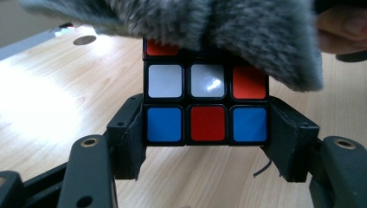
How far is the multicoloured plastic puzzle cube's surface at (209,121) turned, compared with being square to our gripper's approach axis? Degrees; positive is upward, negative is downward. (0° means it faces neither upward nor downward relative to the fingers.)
21

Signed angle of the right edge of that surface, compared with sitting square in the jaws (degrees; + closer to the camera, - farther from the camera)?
1

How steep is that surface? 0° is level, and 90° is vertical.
43 degrees

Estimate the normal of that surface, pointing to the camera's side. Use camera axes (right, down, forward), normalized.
x=-0.01, y=-0.06, z=-1.00

